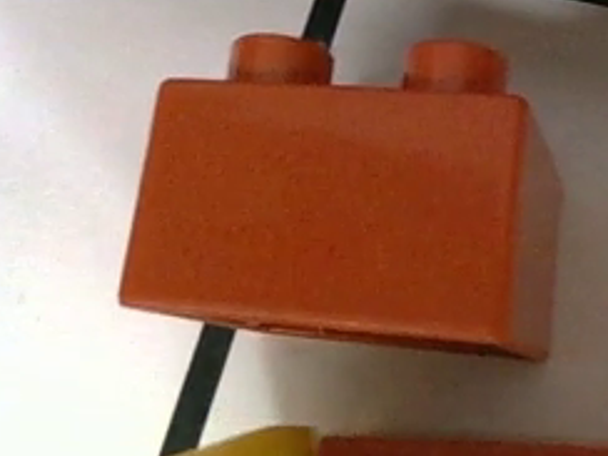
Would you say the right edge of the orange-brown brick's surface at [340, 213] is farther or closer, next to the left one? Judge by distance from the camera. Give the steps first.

Normal (right, down, forward): x=-0.35, y=-0.18, z=-0.92
Result: Closer.

